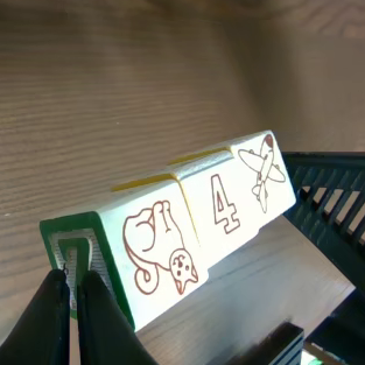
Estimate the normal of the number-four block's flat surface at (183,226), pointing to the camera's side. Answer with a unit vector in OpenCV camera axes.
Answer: (0.74, -0.14, -0.66)
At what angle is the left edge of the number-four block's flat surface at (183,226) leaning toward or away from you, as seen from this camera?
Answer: 48° toward me
